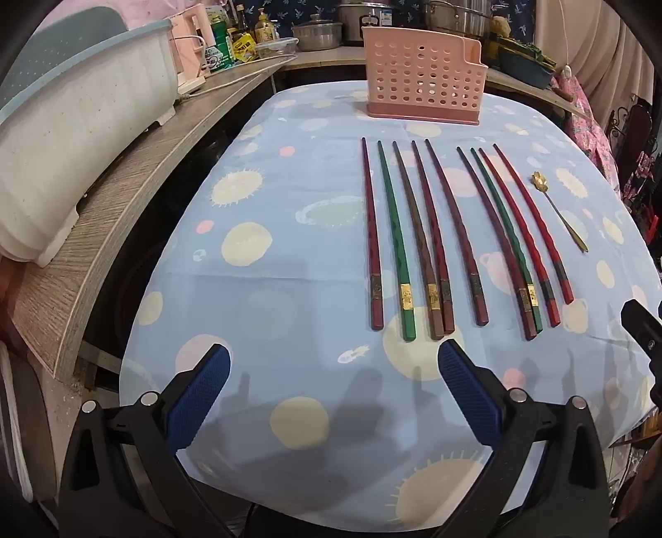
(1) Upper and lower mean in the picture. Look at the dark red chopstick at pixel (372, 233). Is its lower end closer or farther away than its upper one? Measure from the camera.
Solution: closer
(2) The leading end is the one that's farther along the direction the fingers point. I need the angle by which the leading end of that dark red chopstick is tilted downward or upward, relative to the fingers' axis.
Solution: upward by 41 deg
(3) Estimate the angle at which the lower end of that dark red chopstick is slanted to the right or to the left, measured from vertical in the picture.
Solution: to the right by 4 deg
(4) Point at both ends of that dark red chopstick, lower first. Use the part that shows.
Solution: (377, 330) and (363, 137)
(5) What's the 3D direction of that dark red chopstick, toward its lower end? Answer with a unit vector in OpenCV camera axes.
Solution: [-0.05, 0.84, -0.54]
